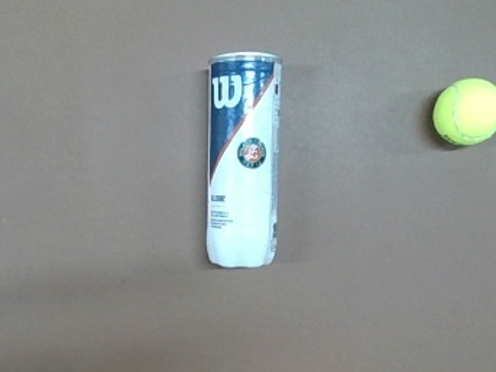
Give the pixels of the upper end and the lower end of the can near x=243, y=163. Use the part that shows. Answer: x=247, y=52 and x=240, y=267
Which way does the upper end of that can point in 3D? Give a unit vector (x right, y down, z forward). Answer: (0.02, -1.00, 0.00)
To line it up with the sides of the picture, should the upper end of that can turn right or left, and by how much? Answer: Turn it 2 degrees left.
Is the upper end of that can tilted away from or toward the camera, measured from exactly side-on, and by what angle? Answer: 2 degrees away.
